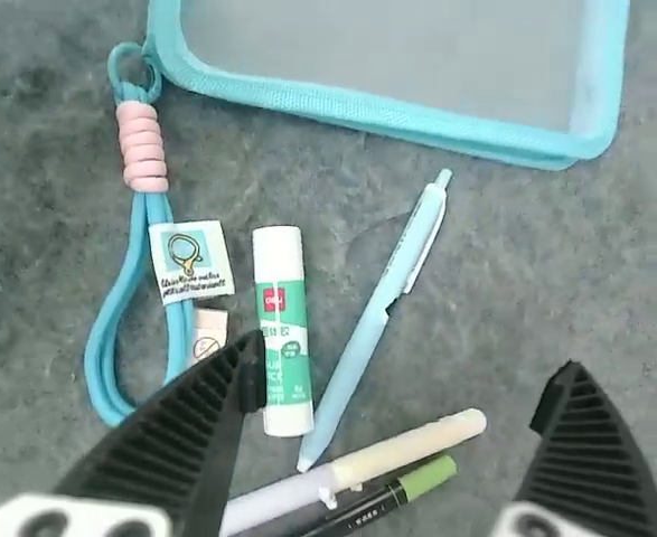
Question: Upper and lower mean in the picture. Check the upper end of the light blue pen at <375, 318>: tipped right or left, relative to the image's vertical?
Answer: right

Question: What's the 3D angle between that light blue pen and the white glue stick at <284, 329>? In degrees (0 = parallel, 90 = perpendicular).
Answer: 35 degrees

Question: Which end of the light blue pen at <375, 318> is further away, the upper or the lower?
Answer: upper

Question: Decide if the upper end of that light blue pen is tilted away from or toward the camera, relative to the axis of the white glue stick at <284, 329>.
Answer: away

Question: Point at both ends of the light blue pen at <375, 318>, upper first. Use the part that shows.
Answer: <450, 170> and <299, 470>

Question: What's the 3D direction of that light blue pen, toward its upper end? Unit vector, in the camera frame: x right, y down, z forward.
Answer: (0.46, -0.87, 0.20)

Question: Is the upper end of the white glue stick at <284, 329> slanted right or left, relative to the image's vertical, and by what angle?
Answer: 6 degrees left

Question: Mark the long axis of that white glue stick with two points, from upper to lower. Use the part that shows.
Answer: <274, 226> and <296, 437>

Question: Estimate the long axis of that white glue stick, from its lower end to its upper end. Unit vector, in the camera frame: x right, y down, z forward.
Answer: (-0.11, -0.99, 0.05)

